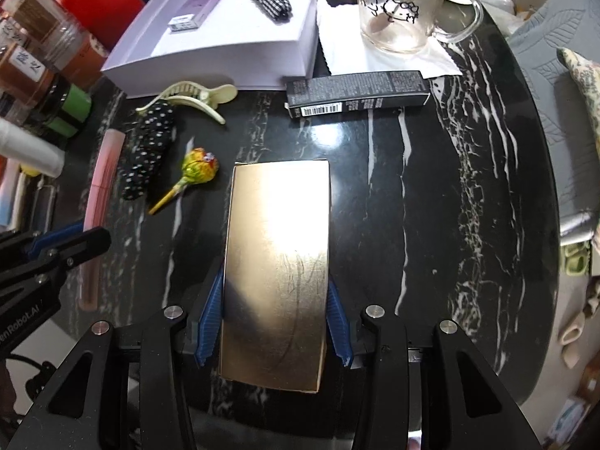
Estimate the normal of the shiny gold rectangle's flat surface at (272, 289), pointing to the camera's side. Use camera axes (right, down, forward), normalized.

(-0.12, -0.19, -0.97)

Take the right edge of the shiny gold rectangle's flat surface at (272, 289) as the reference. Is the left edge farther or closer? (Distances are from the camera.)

farther

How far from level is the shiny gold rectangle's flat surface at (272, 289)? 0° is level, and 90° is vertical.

3°

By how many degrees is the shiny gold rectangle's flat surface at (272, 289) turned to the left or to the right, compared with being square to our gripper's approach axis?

15° to the left

